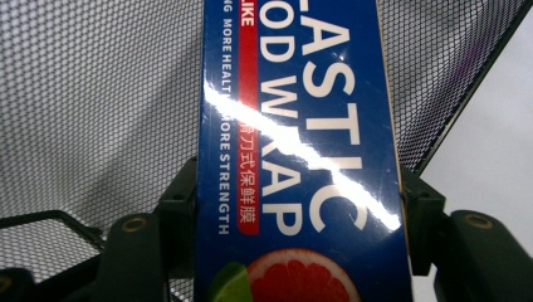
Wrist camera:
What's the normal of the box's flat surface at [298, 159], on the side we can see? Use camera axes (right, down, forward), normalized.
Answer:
[-0.02, -0.22, -0.98]
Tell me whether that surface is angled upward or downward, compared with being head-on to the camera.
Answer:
up
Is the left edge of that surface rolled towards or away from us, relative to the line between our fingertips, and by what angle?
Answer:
1 degree away
